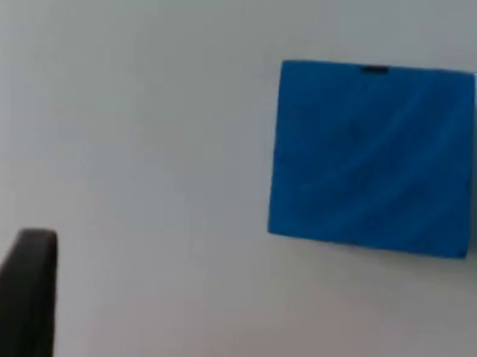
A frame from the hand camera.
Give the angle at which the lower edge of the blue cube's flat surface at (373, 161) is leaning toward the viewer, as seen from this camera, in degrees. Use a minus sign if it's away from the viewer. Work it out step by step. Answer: Normal (right, down, forward): [-0.12, -0.08, -0.99]
Result: 6
